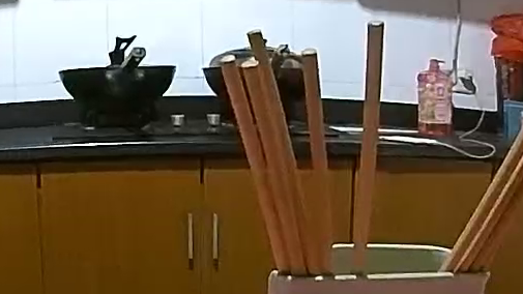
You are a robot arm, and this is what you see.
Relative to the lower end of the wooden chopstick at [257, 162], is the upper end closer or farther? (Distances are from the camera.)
closer
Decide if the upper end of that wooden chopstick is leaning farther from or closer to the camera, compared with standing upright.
closer
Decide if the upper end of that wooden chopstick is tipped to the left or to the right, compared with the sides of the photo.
left
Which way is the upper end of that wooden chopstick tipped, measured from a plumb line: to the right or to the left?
left
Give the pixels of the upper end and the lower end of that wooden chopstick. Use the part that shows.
[228, 58] and [283, 268]
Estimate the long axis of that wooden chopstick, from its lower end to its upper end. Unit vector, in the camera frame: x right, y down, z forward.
[-0.20, -0.83, -0.53]
